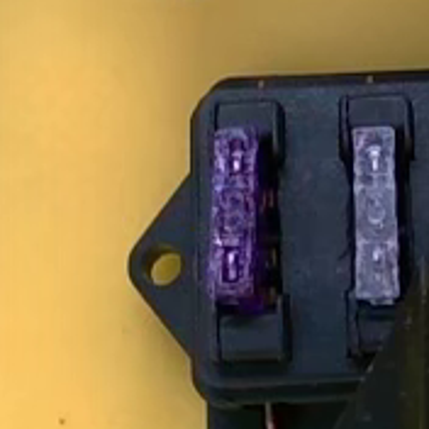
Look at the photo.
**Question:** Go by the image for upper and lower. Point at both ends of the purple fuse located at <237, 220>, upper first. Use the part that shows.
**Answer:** <237, 128> and <238, 314>

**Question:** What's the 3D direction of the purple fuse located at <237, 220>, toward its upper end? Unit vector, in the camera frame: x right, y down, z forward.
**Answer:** [0.00, -0.93, 0.37]

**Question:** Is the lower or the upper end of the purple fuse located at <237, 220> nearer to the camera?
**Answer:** The lower end

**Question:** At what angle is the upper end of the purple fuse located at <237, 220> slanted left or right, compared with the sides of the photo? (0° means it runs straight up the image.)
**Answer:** 0 degrees

